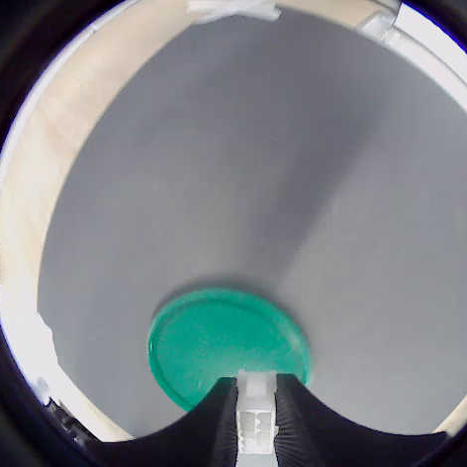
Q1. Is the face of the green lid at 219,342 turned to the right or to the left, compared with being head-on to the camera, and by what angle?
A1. To the left by 15 degrees.

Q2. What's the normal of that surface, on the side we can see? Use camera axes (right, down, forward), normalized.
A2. x=-0.19, y=-0.03, z=-0.98

